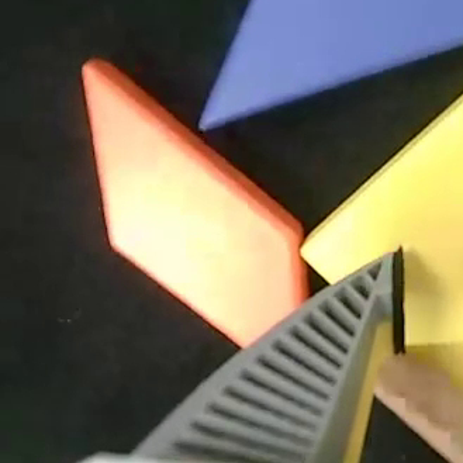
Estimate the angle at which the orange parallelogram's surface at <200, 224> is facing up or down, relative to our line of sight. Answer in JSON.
{"direction": "down", "degrees": 19}
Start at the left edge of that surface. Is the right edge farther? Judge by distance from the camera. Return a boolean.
False
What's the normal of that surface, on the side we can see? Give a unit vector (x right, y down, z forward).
[-0.28, 0.32, -0.91]
